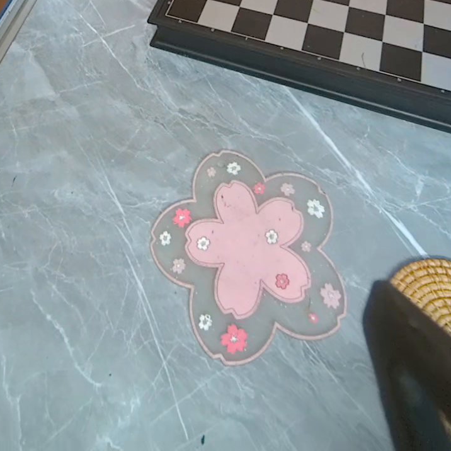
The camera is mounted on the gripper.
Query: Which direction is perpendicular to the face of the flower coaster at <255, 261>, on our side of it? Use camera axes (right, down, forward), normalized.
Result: x=0.06, y=-0.31, z=-0.95
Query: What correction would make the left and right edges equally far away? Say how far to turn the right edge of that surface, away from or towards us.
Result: turn it 7° towards us
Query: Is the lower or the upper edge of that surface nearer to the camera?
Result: the lower edge
